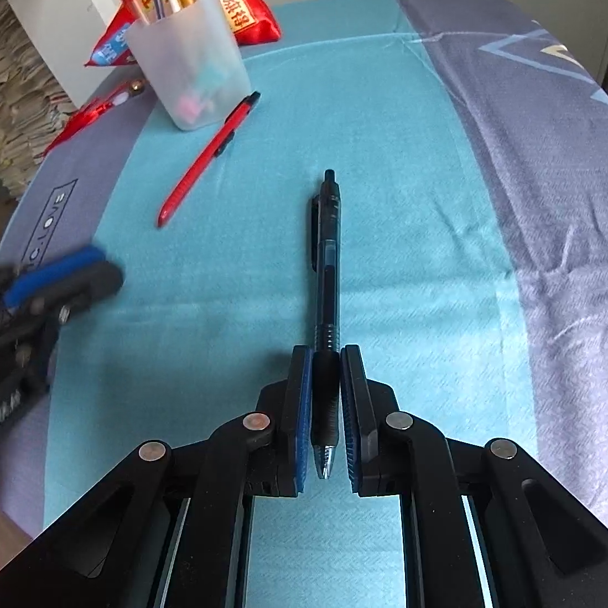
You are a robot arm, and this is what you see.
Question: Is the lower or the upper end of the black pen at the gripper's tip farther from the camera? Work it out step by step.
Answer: Ends: lower (327, 478); upper (325, 170)
Axis, upper to lower (right, down, forward): [-0.02, 0.91, -0.42]
Result: the upper end

